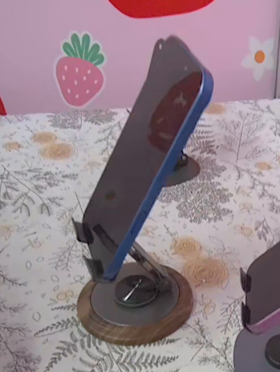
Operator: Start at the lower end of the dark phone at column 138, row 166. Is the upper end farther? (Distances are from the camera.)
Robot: no
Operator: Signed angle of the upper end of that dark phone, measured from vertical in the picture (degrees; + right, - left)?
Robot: 25
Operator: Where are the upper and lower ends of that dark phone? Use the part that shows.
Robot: column 192, row 49 and column 88, row 275
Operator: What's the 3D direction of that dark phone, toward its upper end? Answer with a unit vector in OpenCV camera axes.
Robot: (0.45, -0.85, -0.28)
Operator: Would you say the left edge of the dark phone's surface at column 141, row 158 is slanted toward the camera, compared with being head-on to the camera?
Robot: no
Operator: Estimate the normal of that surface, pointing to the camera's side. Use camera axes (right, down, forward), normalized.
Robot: (-0.84, -0.30, -0.44)
